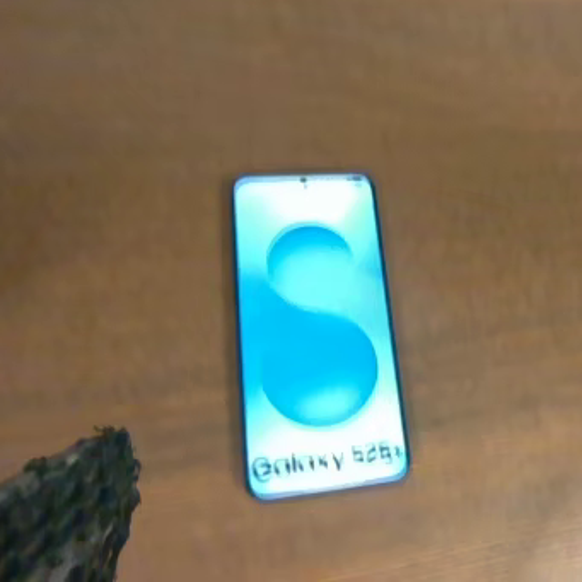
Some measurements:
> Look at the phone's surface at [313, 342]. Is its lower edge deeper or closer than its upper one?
Closer.
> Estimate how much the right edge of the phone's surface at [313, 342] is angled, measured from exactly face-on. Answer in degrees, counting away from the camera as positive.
4
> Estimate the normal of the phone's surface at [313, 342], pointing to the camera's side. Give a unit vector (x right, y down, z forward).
(0.03, -0.30, -0.95)
